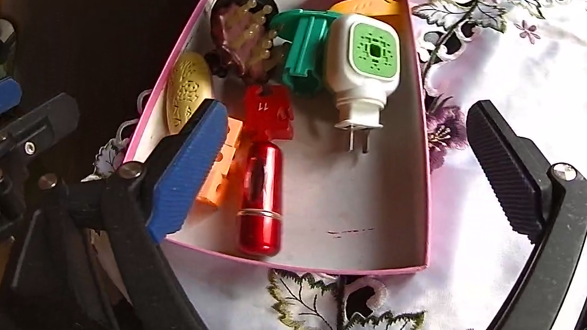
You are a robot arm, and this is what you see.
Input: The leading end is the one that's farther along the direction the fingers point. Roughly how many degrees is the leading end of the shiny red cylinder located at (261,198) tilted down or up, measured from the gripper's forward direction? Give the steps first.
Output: Ends: upper (263,141); lower (261,255)
Axis, lower to upper (right, down, forward): [0.00, -0.91, 0.41]
Fingers: [0.14, -0.67, 0.73]
Result: 24 degrees up
